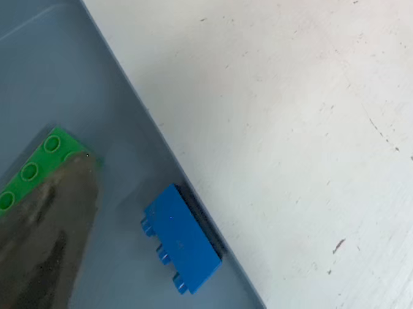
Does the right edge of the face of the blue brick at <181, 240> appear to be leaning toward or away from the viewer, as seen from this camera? toward the viewer
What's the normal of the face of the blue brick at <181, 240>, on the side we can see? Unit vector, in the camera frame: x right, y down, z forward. x=-0.14, y=-0.03, z=-0.99
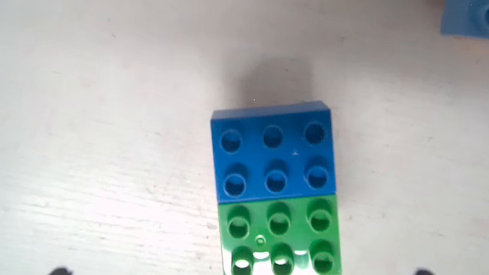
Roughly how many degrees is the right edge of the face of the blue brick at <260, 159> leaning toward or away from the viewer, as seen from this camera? away from the viewer by 5 degrees
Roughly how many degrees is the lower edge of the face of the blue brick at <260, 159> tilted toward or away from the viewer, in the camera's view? away from the viewer by 19 degrees
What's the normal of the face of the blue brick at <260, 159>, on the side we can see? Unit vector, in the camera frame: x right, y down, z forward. x=0.05, y=0.27, z=-0.96
